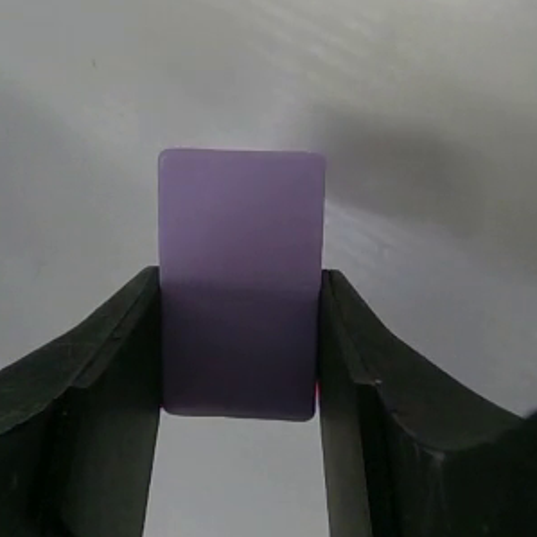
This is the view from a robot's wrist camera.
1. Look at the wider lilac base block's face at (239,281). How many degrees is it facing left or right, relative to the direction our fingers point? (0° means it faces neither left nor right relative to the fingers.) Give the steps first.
Normal (right, down, forward): [-0.07, 0.20, -0.98]
Fingers: [0.01, -0.83, 0.56]
Result: 5° left
